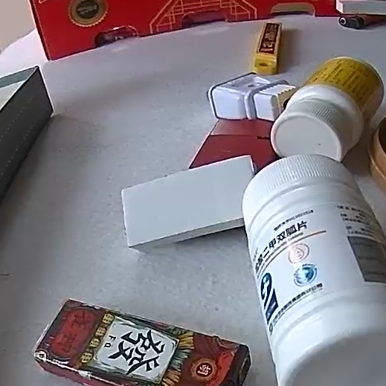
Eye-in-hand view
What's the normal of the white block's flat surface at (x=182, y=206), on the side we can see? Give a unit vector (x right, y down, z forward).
(-0.30, -0.25, -0.92)

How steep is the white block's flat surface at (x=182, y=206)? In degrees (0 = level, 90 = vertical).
38 deg

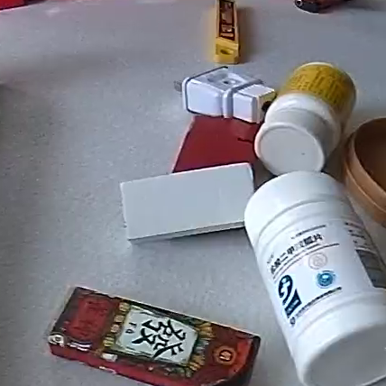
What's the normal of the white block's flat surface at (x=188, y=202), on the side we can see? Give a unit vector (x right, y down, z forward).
(-0.06, -0.22, -0.97)

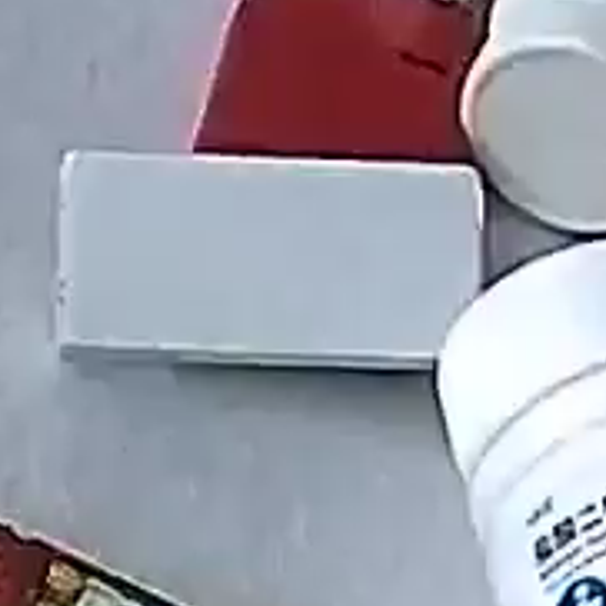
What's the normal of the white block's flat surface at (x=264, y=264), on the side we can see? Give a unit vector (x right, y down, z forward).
(0.16, -0.08, -0.98)

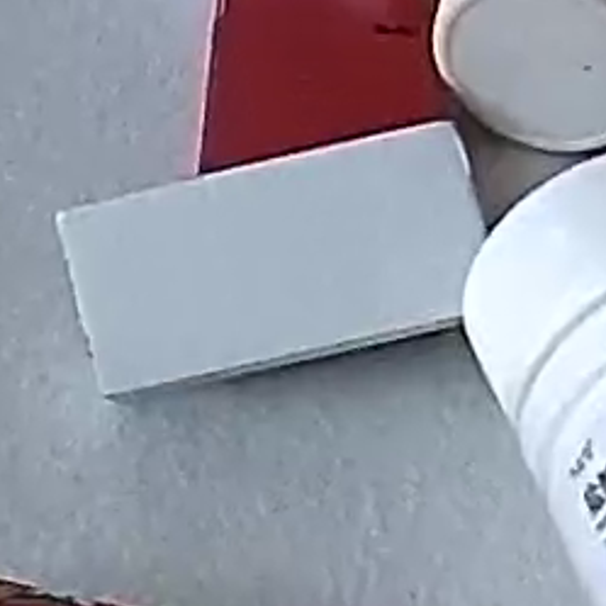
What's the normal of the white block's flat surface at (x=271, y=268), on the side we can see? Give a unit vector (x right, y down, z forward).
(0.02, -0.10, -0.99)

